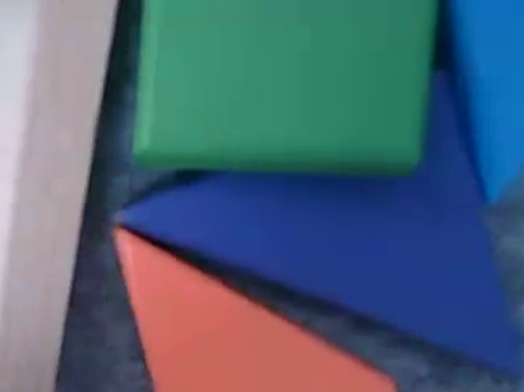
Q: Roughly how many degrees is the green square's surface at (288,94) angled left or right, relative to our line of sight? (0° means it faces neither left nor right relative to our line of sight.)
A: 15 deg right.
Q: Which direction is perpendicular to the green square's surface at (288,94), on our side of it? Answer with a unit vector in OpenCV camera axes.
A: x=0.24, y=0.05, z=-0.97
